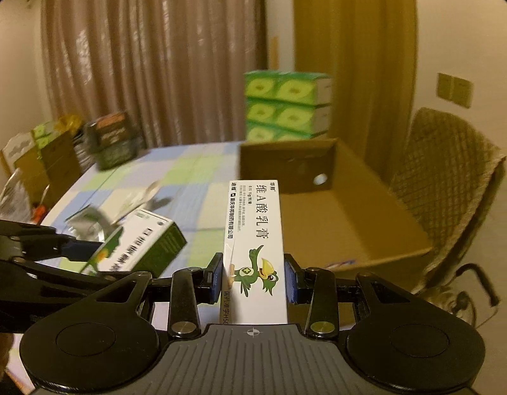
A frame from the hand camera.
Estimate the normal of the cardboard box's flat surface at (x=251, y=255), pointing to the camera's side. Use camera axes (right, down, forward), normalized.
x=-0.04, y=-0.67, z=-0.75
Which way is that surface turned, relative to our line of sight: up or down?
up
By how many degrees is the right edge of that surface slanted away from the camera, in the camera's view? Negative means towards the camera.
-3
